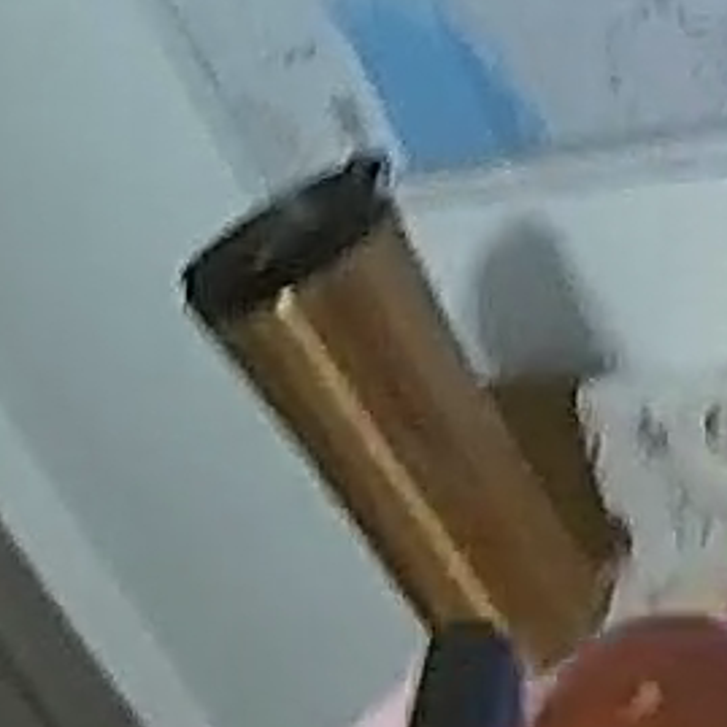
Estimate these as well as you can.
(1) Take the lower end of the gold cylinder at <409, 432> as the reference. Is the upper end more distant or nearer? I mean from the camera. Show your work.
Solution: Ends: upper <259, 203>; lower <564, 657>
Axis, lower to upper (right, down, forward): [-0.52, -0.78, -0.35]
Result: Nearer.
